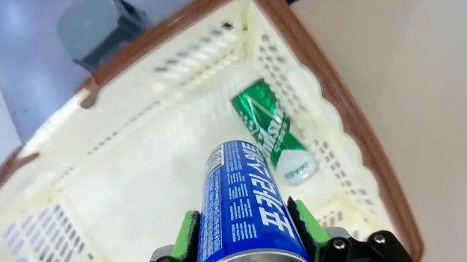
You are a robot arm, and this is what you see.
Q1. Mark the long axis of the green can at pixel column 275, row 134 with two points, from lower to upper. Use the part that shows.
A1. column 305, row 179 and column 244, row 89

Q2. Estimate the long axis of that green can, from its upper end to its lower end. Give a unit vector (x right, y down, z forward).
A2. [0.56, 0.83, -0.06]

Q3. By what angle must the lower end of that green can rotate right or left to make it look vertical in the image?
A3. turn it left by 34°

